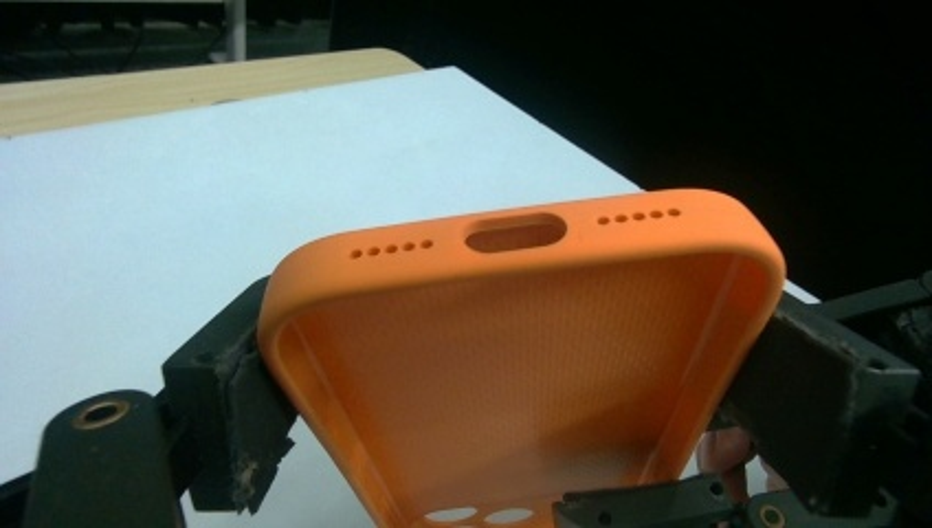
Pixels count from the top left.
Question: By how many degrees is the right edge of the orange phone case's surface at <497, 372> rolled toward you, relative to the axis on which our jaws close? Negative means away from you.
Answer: -5

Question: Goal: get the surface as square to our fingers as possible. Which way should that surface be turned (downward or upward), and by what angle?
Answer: turn it 23° upward

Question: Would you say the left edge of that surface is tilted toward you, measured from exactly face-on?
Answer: yep

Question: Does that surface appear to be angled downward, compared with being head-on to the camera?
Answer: yep

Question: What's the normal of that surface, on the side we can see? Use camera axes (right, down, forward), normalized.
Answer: x=0.08, y=0.66, z=-0.75

